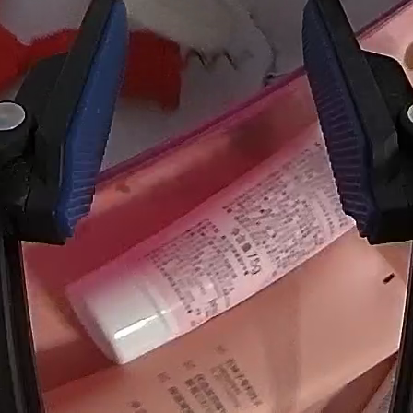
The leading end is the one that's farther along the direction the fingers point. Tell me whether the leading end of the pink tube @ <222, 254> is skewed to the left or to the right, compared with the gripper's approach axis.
To the right.
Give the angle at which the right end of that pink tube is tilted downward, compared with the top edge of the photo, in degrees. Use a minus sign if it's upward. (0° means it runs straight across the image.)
-34
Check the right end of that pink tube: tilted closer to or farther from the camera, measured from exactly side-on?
Farther from the camera.
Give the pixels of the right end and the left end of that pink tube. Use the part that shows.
<348, 160> and <87, 333>
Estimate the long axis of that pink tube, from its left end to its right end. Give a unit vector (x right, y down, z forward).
(0.75, -0.50, 0.44)
